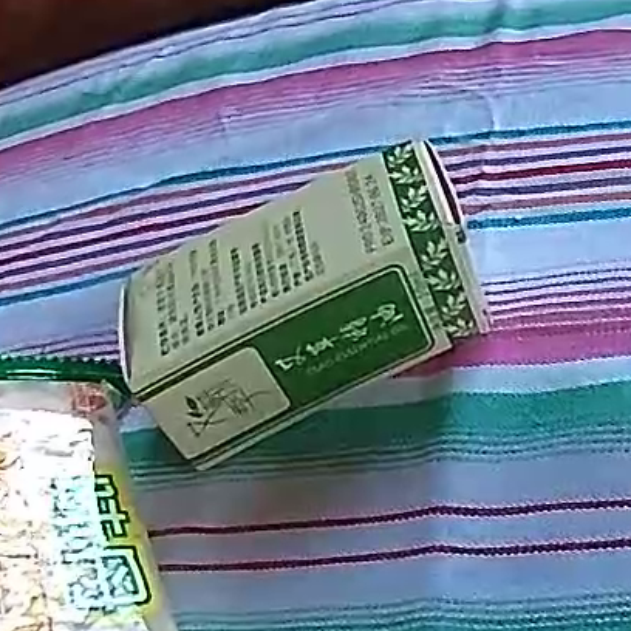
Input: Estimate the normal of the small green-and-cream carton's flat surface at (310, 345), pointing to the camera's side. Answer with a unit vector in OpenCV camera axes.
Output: (0.17, 0.66, -0.73)
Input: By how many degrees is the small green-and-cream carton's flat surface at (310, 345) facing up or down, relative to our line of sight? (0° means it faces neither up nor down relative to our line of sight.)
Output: 44° down
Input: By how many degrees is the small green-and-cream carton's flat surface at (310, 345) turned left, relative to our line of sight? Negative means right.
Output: -13
